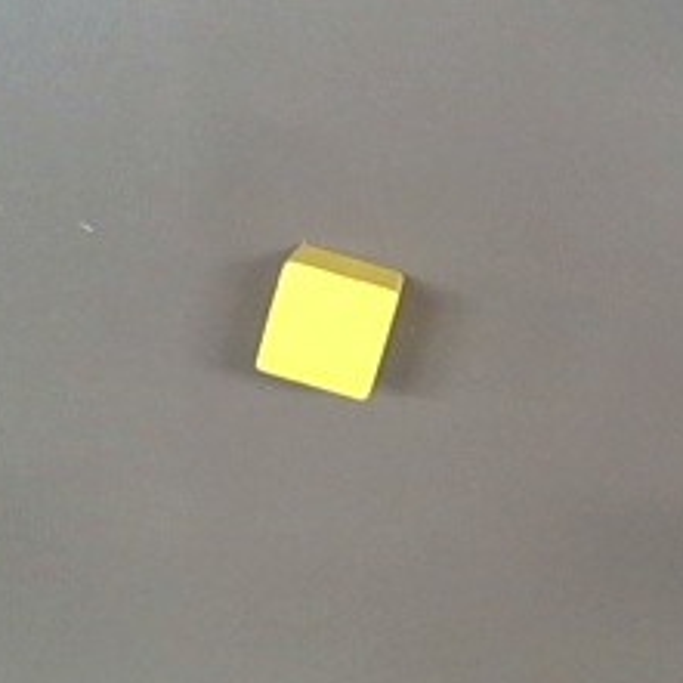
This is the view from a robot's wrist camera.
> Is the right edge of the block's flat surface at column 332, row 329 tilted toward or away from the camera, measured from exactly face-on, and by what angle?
toward by 8 deg
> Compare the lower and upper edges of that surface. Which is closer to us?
upper
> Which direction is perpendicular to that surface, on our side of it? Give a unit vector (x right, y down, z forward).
(-0.12, 0.21, -0.97)
